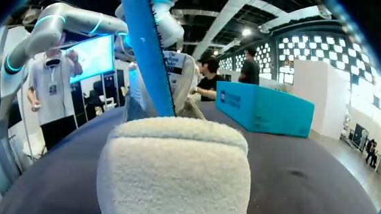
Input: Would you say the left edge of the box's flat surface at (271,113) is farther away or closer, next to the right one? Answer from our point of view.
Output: Closer.
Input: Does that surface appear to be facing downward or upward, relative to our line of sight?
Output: Downward.
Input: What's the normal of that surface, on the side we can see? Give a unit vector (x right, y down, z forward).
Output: [0.10, 0.19, -0.98]
